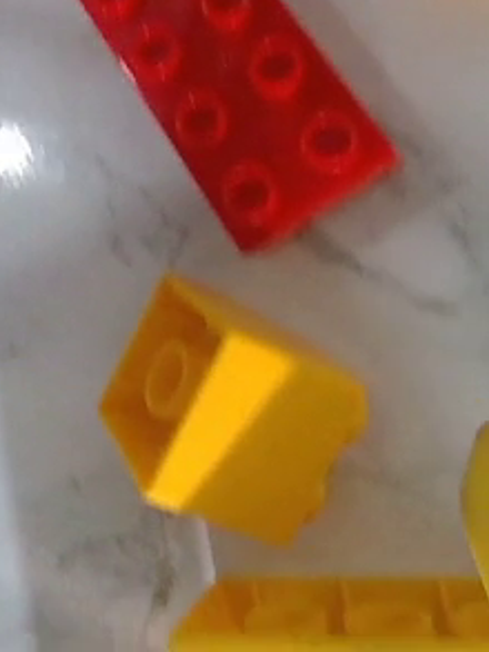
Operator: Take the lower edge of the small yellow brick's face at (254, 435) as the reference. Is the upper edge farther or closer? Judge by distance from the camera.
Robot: Closer
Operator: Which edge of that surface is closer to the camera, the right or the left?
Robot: The left edge
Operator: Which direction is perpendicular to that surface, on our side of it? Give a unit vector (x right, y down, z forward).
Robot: (0.43, 0.38, -0.82)
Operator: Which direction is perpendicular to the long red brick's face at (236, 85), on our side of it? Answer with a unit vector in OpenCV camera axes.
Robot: (-0.20, 0.03, -0.98)
